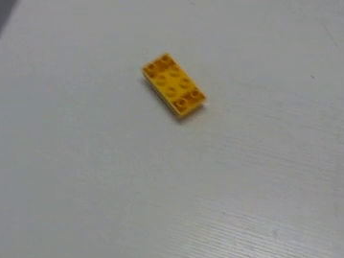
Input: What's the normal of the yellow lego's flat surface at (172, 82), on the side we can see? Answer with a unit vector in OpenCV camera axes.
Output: (-0.14, -0.42, -0.90)
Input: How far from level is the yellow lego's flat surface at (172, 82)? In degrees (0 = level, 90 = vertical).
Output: 5°
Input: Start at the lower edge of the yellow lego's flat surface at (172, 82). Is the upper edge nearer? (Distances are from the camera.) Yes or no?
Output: no
